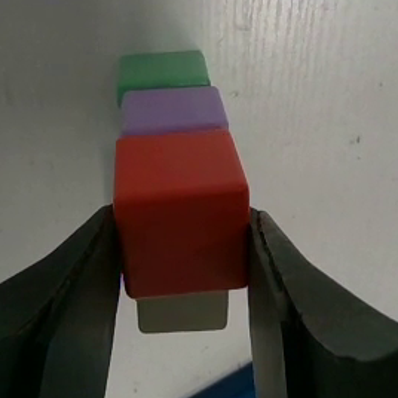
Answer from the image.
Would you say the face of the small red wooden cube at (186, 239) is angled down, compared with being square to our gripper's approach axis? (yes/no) No.
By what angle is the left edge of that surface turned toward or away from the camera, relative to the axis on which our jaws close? 6 degrees toward the camera.
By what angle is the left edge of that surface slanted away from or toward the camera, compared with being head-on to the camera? 5 degrees toward the camera.
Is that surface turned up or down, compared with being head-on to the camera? Down.
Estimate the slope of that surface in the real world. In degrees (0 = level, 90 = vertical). 1 degree.
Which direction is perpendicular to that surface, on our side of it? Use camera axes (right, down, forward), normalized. [0.08, 0.52, -0.85]
